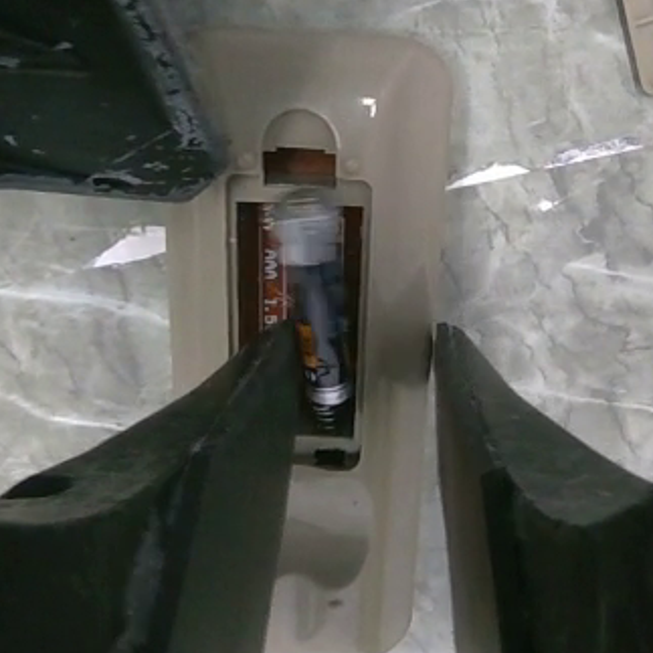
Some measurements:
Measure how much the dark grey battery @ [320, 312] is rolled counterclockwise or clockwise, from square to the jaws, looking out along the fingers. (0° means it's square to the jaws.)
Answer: 5 degrees CCW.
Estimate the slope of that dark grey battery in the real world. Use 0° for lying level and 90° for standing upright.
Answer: 2 degrees.
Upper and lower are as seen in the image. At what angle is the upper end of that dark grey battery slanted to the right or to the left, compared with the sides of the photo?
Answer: 7 degrees left.
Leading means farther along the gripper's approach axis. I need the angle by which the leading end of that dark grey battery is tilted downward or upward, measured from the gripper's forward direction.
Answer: 62 degrees up.
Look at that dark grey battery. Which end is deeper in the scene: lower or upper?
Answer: Lower.
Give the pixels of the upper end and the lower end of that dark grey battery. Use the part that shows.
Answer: [304, 190] and [336, 437]
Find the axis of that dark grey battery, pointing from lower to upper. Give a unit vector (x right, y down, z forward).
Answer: (-0.12, -0.88, -0.45)
